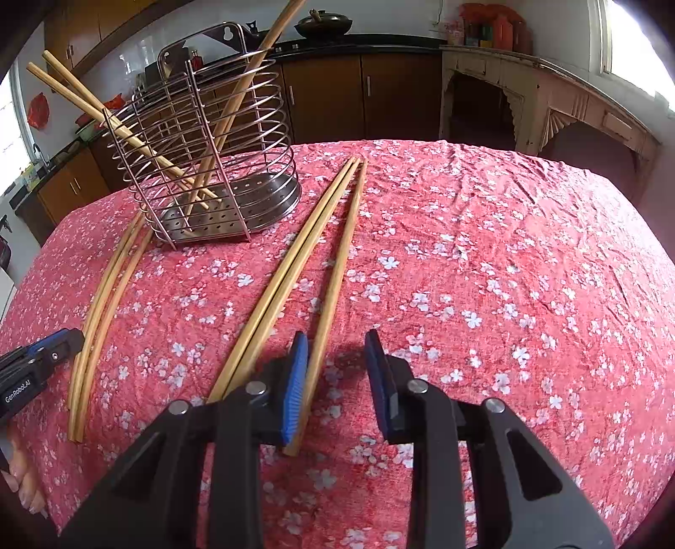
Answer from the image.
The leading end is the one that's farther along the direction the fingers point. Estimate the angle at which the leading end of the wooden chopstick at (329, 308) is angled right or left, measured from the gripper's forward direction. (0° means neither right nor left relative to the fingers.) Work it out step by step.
Ends: upper (366, 159); lower (293, 456)
Axis, lower to upper (right, down, forward): x=0.19, y=-0.76, z=0.62
Fingers: x=-0.01, y=-0.25, z=0.97
Result: Right by 14°.
